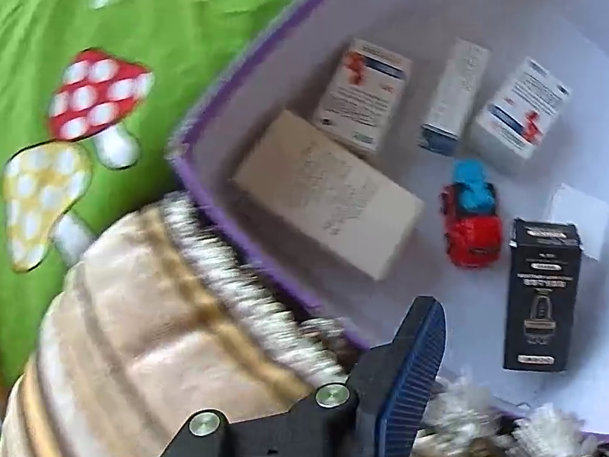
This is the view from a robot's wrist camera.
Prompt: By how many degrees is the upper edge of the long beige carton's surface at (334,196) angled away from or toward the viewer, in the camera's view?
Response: away by 16 degrees

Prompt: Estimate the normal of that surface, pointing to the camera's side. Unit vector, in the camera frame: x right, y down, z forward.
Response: (-0.04, -0.20, -0.98)

